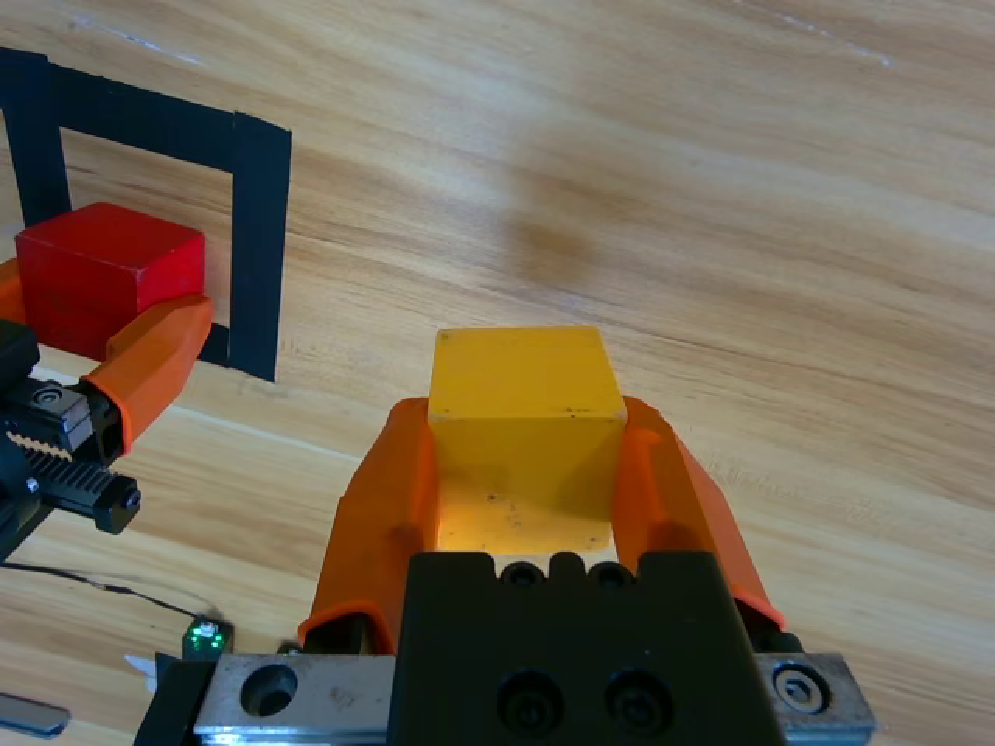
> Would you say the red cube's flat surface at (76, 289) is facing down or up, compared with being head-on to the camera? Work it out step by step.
Normal (right, down, forward): [-0.12, 0.51, -0.85]
Result: down
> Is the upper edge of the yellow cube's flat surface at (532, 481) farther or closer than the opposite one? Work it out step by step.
Normal (right, down, forward): [-0.02, 0.56, -0.83]
Result: closer
